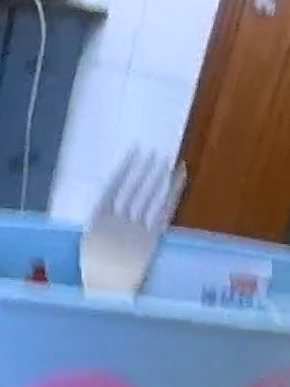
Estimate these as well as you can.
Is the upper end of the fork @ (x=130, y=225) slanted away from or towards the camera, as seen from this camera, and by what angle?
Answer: Away by 2°.
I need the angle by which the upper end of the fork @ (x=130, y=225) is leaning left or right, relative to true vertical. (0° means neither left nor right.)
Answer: Right by 12°.
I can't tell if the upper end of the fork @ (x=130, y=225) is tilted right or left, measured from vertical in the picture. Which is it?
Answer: Right.
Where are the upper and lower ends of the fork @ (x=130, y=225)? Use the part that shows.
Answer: (x=164, y=157) and (x=96, y=294)
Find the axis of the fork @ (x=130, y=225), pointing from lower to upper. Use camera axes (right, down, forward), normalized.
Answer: [0.44, -0.89, 0.09]
